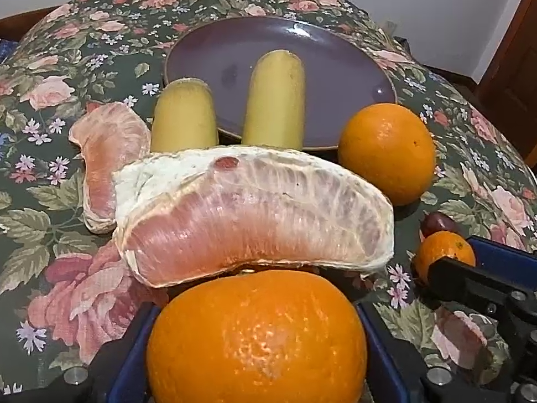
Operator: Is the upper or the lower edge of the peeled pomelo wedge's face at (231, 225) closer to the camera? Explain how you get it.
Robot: Normal (right, down, forward): [0.26, -0.31, -0.91]
Result: Lower
